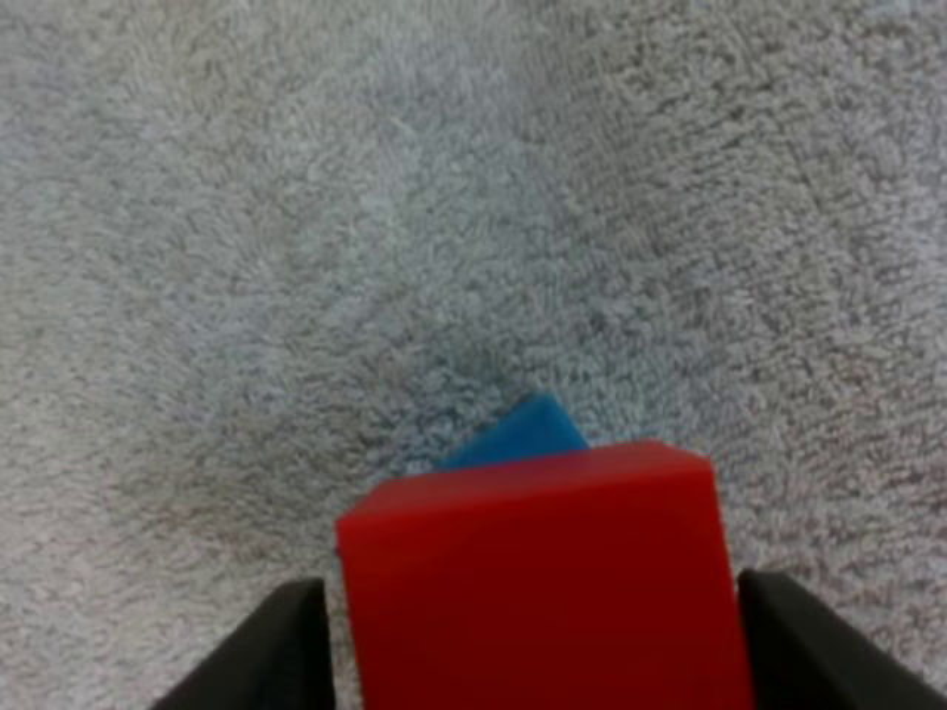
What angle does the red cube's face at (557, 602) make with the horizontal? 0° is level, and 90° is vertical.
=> 7°
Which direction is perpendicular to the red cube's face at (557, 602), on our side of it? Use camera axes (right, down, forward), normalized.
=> (-0.05, -0.08, -1.00)
